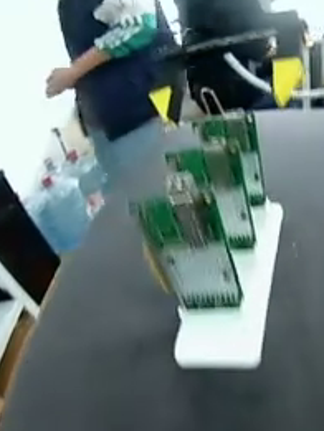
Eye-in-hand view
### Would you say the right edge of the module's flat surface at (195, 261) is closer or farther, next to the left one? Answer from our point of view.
Closer.

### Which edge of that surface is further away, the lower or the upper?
Lower.

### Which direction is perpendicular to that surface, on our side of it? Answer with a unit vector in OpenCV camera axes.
x=-0.24, y=0.61, z=-0.76

